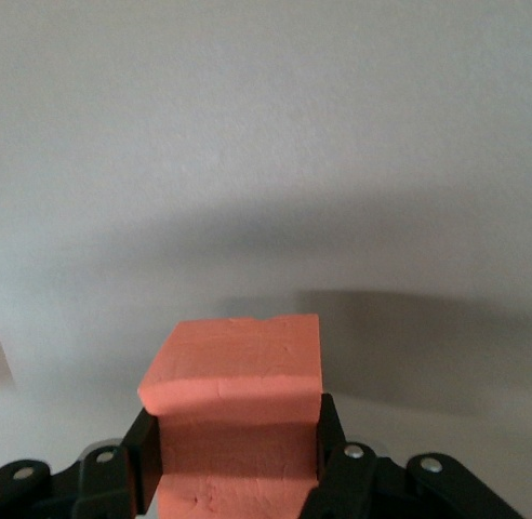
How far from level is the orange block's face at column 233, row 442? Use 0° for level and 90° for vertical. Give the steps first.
Normal (right, down, forward): [-0.12, 0.17, -0.98]
Up: [-0.46, 0.25, -0.85]
Result: 21°.
